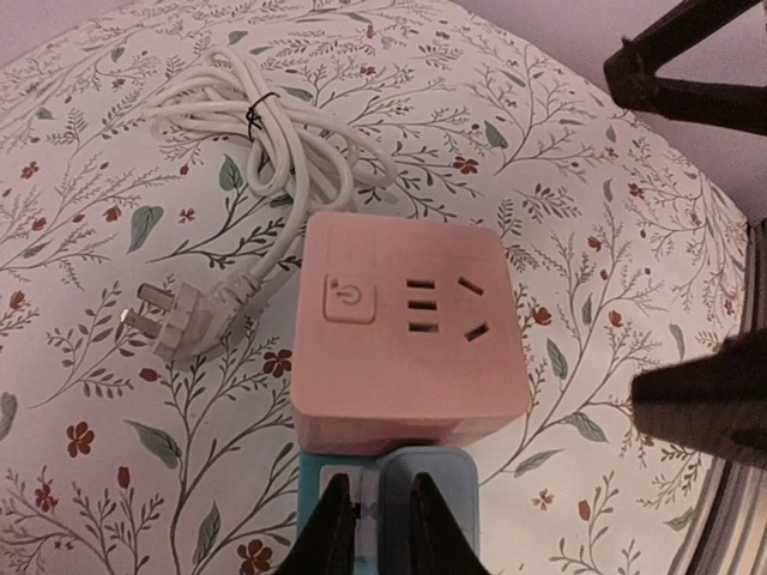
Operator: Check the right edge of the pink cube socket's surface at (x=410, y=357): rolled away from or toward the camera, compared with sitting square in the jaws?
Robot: Away.
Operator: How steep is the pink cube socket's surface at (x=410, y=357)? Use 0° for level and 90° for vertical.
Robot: 1°.
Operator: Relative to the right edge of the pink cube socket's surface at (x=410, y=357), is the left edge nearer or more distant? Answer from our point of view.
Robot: Nearer.
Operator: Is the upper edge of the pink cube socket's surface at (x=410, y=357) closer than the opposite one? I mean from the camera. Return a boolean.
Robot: False
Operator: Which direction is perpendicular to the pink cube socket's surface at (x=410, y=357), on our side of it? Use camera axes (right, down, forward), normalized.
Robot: [0.15, -0.49, -0.86]
